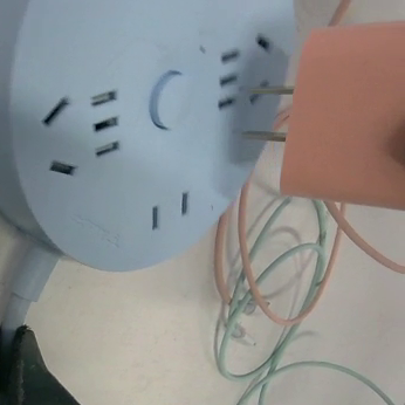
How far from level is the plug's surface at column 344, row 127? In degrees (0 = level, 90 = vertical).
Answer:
80 degrees.
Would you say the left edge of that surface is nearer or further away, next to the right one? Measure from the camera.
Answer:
Further away.
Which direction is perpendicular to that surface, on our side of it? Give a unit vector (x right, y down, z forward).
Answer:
[-0.42, 0.17, -0.89]
